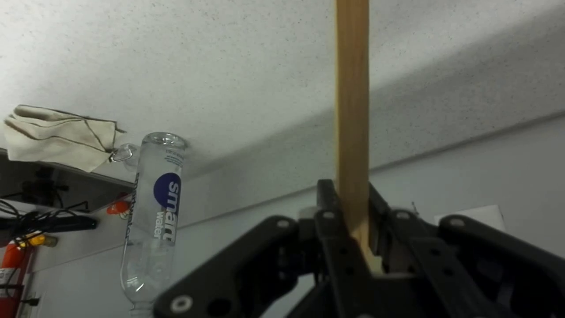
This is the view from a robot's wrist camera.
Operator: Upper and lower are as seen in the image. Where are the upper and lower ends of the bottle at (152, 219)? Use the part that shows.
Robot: (165, 132) and (138, 317)
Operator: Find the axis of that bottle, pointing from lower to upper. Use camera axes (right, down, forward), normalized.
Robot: (-0.02, -0.91, 0.41)
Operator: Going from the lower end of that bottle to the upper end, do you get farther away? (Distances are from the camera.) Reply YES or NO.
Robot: YES
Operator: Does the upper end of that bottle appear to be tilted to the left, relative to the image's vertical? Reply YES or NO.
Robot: NO
